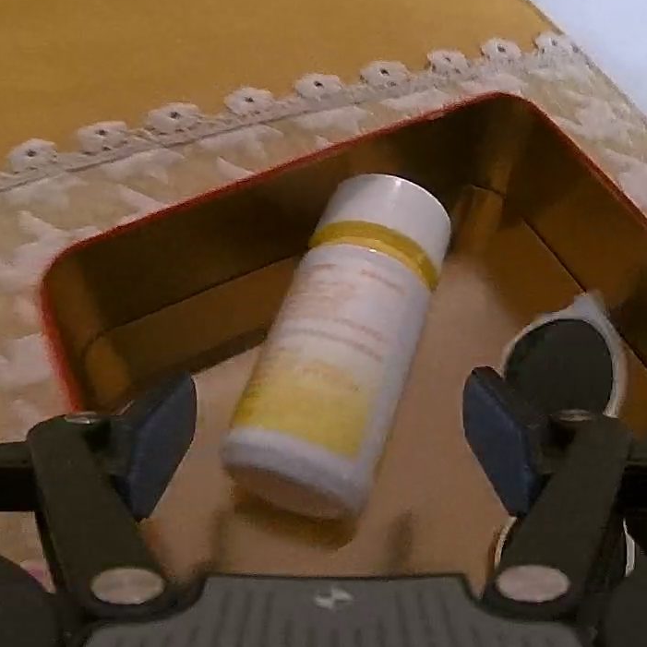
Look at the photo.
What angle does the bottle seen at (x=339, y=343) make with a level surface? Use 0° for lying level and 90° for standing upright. 1°.
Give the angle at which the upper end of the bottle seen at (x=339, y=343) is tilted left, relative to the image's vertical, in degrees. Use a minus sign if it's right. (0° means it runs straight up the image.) -19
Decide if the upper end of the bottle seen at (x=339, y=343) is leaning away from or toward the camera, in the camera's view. Away.
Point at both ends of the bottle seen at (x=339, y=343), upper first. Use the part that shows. (x=397, y=177) and (x=280, y=507)
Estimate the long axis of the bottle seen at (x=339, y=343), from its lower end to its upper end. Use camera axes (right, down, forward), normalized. [0.31, -0.82, 0.49]
